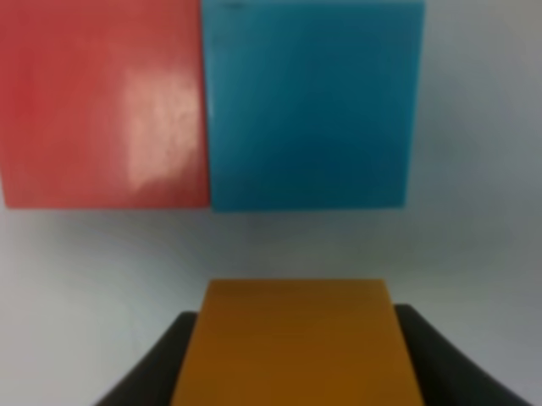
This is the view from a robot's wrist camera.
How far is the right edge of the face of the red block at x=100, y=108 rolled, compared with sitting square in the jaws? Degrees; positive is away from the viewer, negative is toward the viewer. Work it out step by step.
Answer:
Normal (right, down, forward): [0.04, 0.27, -0.96]
Line between the fingertips: [1.00, 0.01, 0.03]
Result: 0
